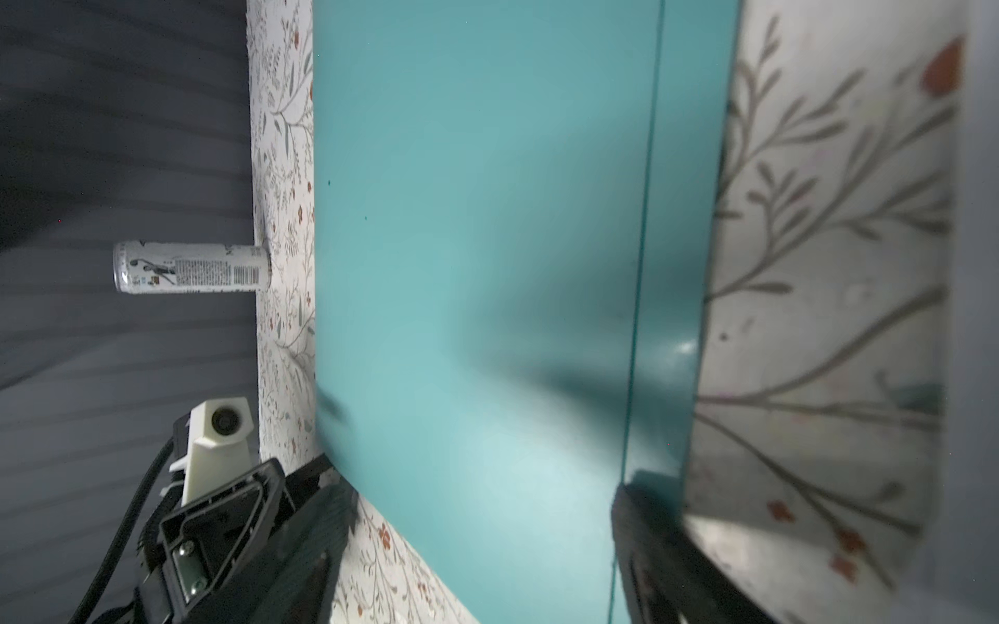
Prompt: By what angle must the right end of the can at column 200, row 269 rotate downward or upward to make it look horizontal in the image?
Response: Turn it upward by 1°

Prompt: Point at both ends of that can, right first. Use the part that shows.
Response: column 270, row 270 and column 114, row 267

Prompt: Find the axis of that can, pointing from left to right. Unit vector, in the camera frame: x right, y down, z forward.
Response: (0.73, -0.05, 0.68)

